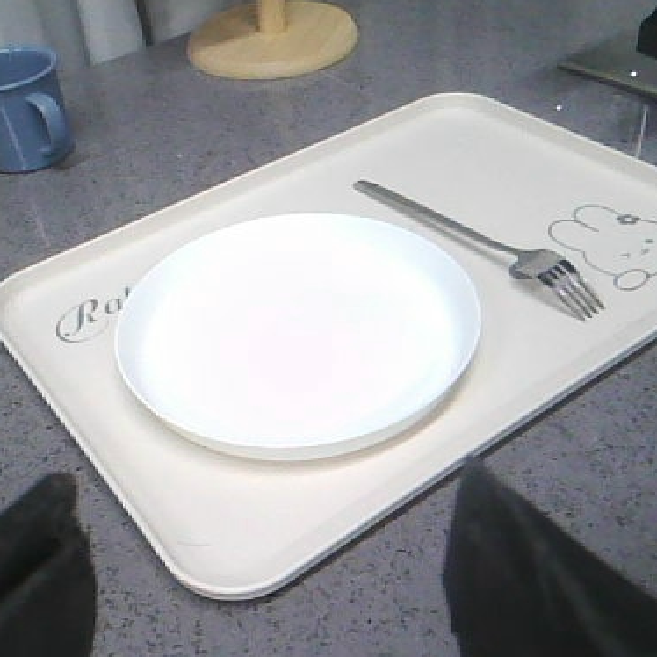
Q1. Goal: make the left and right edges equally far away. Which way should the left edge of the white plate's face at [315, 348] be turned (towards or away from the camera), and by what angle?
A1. Turn it 7° towards the camera

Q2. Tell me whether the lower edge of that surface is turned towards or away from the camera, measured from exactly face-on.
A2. Towards the camera

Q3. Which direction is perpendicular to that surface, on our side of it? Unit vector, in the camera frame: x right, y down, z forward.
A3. (-0.07, -0.76, -0.65)

